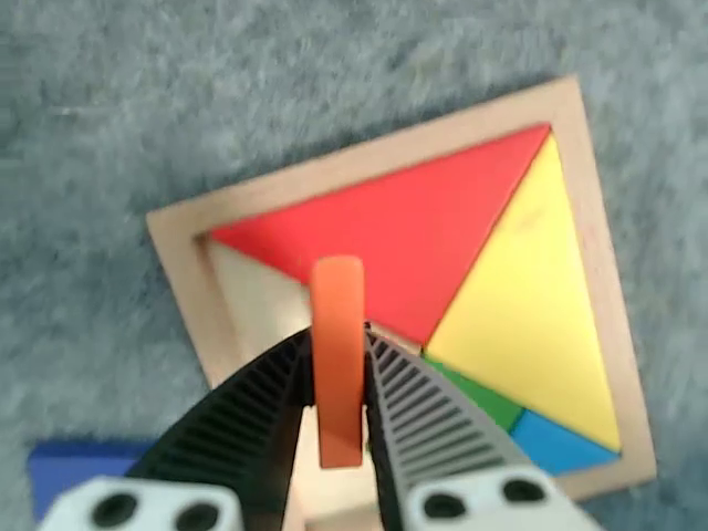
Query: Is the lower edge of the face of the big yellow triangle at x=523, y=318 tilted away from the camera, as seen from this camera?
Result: yes
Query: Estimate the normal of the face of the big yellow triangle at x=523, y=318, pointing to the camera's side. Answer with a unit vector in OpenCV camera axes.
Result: x=0.01, y=0.20, z=-0.98
